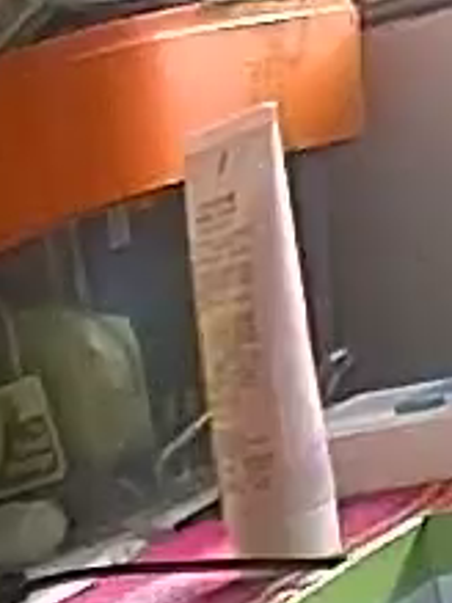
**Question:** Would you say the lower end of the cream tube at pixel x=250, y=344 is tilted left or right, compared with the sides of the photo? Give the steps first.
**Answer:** Ends: lower x=293, y=572; upper x=218, y=117
Result: Right

